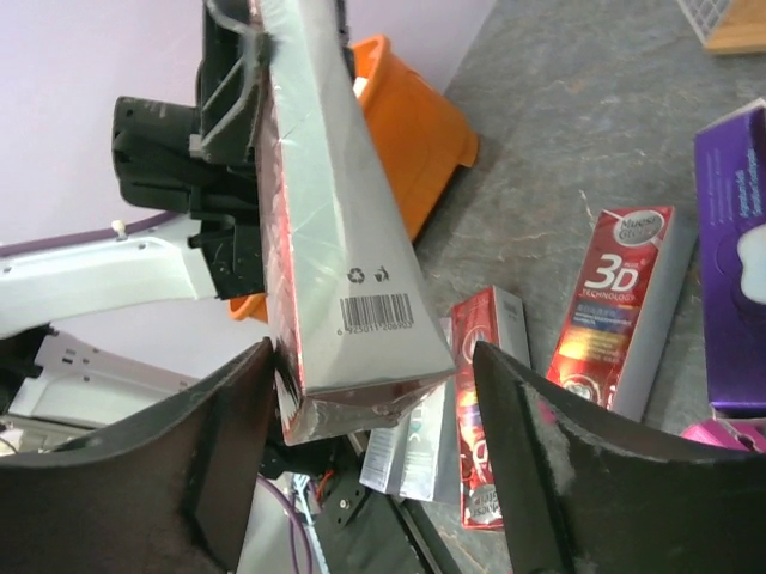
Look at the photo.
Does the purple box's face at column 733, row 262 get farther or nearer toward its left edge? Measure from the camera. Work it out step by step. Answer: Normal (right, down, forward): (-0.80, -0.35, -0.49)
Result: farther
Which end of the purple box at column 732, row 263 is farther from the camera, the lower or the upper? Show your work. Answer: Ends: upper column 725, row 107; lower column 738, row 417
Axis, lower to upper (right, down, forward): (0.20, -0.93, 0.32)
Result: upper
